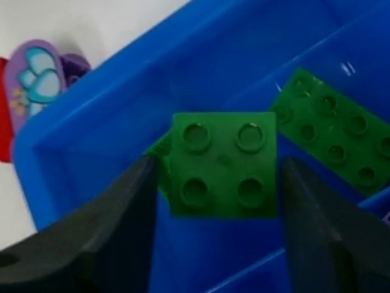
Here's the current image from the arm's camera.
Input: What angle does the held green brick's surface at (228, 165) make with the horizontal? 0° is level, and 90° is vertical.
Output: 23°
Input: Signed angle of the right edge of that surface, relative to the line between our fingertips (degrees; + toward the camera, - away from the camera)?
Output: -1
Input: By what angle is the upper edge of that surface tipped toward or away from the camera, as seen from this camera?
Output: 4° away
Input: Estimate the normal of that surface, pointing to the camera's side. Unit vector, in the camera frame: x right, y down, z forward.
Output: [-0.03, -0.11, -0.99]
